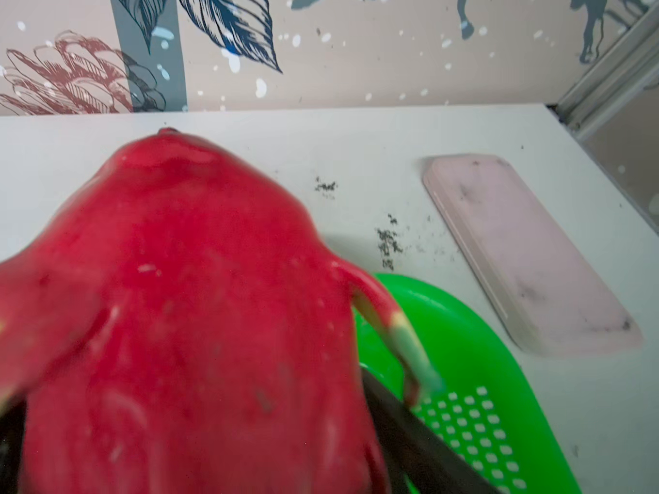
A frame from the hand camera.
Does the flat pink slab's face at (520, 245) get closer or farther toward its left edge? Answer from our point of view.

Closer.

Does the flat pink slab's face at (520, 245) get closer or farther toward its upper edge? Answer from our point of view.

Farther.

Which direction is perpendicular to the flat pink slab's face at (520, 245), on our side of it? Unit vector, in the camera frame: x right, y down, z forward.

(0.27, -0.48, -0.83)

